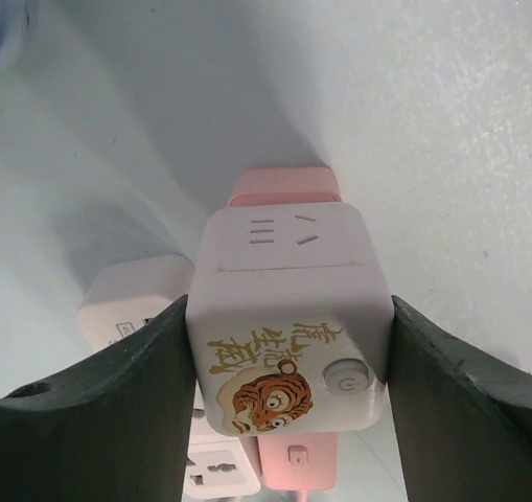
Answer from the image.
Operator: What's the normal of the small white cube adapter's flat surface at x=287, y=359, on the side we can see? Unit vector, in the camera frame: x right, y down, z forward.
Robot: x=-0.04, y=0.45, z=-0.89
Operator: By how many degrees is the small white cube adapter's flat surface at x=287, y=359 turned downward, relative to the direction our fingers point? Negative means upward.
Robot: -24
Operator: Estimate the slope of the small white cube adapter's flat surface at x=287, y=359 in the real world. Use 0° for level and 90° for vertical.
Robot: 6 degrees
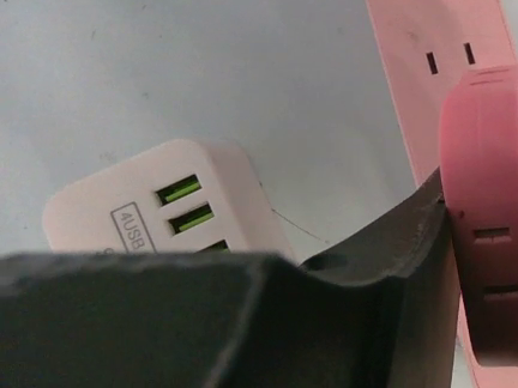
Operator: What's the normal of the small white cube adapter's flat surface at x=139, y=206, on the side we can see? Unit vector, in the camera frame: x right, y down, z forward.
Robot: x=-0.30, y=0.01, z=-0.95
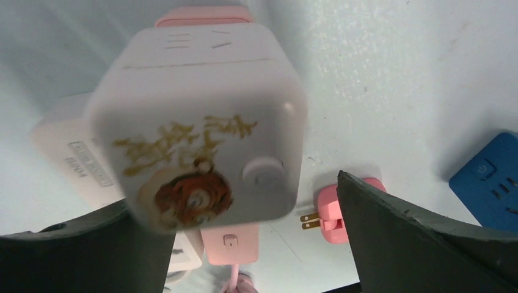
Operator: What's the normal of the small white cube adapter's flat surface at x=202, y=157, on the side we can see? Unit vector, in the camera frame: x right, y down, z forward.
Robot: x=0.10, y=0.54, z=-0.83
